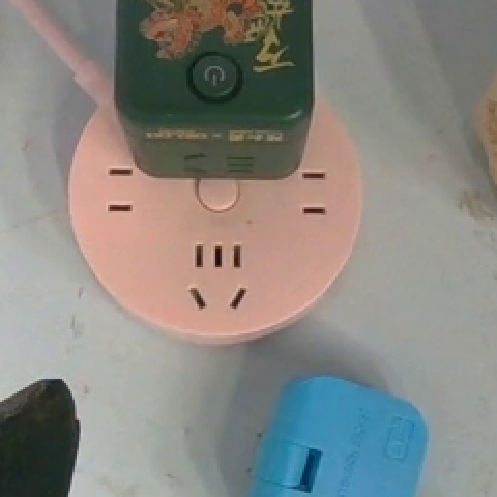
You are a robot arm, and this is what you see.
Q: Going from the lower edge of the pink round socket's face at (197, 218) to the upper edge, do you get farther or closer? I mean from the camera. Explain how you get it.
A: Normal (right, down, forward): (0.04, -0.20, -0.98)
Result: farther
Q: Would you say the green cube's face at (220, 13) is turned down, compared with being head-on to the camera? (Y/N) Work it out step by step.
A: Normal (right, down, forward): (0.03, -0.20, -0.98)
Result: N
